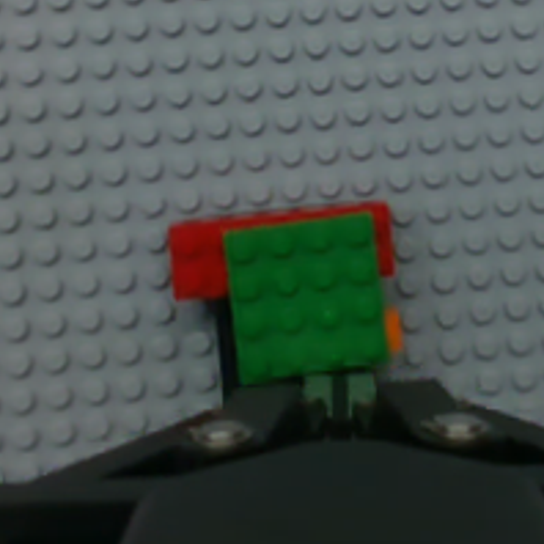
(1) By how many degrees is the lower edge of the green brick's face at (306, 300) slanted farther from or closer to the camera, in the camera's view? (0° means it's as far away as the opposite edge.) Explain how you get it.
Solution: Normal (right, down, forward): [-0.02, 0.08, -1.00]
Result: farther by 6 deg
